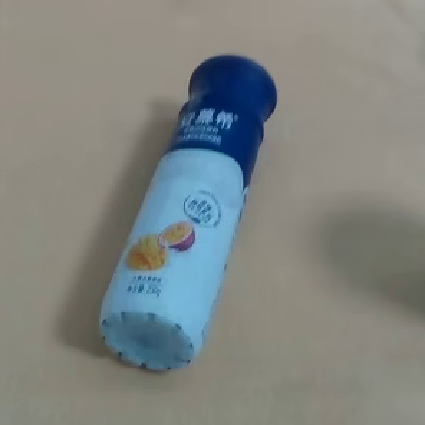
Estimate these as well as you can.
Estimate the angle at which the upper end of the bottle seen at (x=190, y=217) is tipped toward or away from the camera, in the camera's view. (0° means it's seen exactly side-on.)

41 degrees away from the camera

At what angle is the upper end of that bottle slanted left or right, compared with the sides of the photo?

19 degrees right

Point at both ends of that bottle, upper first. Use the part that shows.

(x=244, y=58) and (x=140, y=366)

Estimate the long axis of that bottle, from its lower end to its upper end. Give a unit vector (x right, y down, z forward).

(0.23, -0.73, 0.64)

